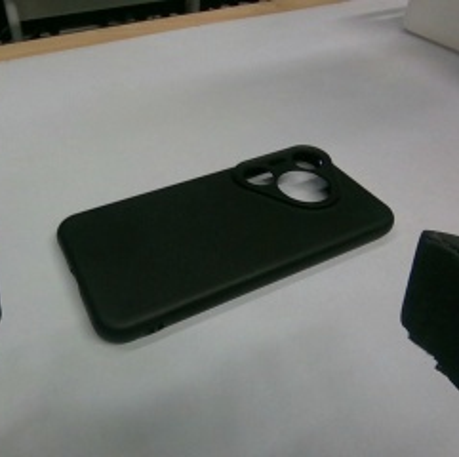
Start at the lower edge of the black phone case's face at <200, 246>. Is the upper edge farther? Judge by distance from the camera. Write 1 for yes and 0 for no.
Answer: 1
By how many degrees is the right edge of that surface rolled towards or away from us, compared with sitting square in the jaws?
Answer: 1° away from us
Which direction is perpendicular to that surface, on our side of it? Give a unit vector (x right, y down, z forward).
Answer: x=0.13, y=-0.70, z=-0.70
